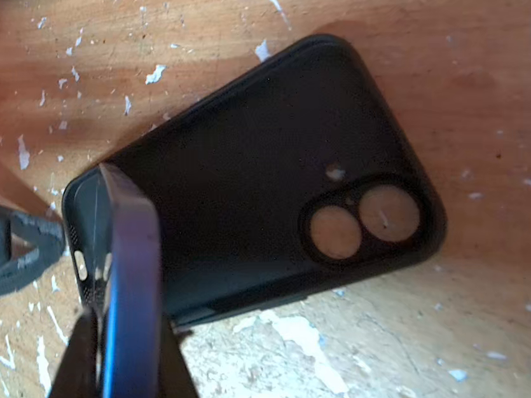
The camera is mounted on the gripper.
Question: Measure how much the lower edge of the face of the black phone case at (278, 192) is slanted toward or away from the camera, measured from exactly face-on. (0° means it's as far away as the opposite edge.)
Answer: 3° away

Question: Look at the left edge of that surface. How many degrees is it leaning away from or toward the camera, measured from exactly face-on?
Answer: 19° away

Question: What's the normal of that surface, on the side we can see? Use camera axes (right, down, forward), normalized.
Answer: [-0.34, 0.06, -0.94]

